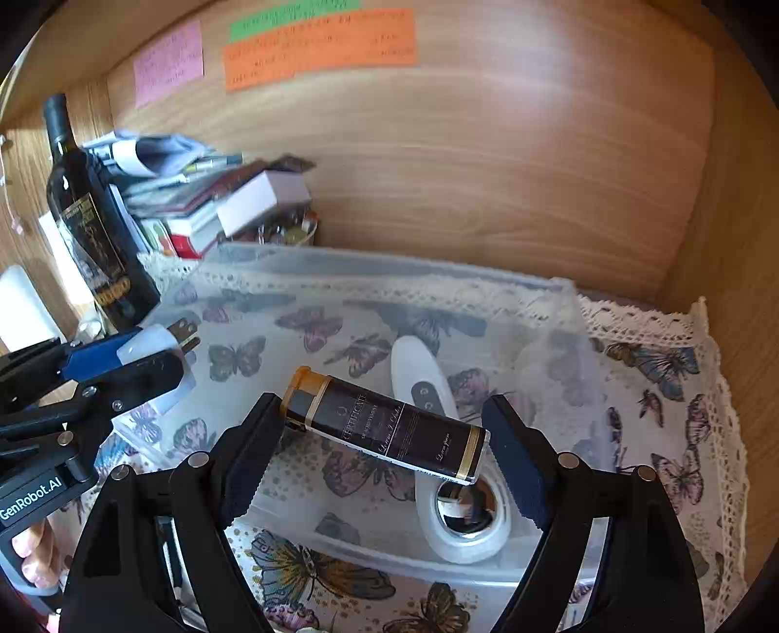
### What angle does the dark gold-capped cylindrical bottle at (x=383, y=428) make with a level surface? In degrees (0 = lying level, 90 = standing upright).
6 degrees

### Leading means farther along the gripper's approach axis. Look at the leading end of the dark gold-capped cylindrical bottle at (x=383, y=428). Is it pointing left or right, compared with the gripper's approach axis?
Left

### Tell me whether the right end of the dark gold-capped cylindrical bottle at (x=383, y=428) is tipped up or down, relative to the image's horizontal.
Down

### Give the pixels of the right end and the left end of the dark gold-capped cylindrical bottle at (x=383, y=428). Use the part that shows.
(x=483, y=460) and (x=286, y=389)

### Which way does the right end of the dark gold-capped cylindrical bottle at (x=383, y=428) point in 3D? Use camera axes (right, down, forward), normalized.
(0.94, 0.29, -0.19)

